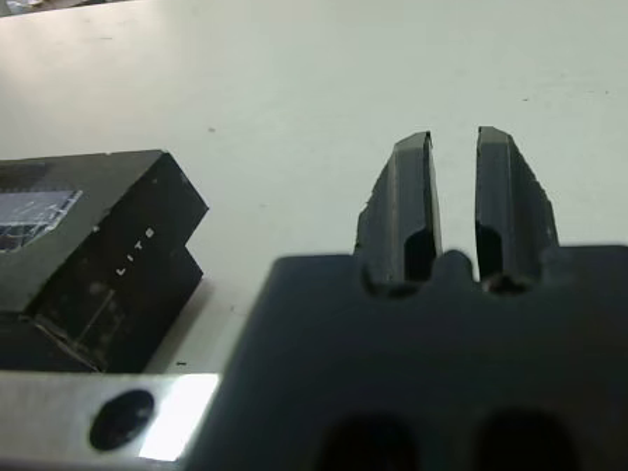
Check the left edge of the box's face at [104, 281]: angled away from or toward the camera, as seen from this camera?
Toward.
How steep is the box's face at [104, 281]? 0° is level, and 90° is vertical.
88 degrees.
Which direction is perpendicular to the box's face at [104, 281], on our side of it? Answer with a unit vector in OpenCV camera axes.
[0.90, -0.04, -0.43]
